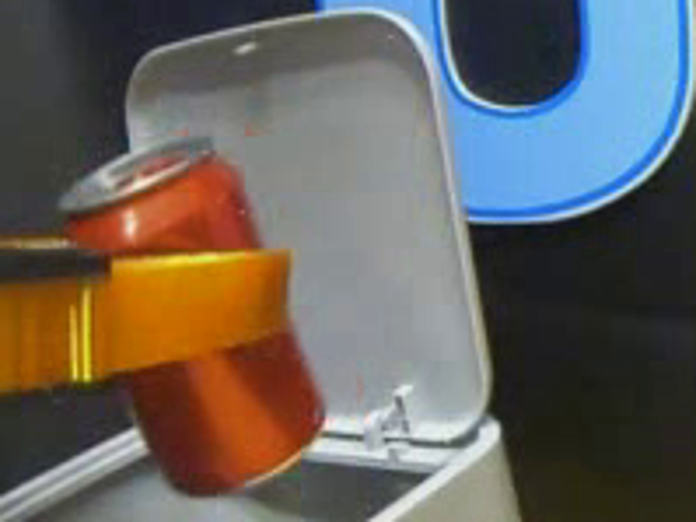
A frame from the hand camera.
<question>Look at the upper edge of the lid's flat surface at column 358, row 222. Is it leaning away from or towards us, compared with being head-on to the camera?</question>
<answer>towards us</answer>
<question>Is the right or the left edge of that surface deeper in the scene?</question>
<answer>the left edge</answer>
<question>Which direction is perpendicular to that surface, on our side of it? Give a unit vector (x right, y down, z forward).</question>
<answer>x=-0.70, y=0.27, z=-0.66</answer>
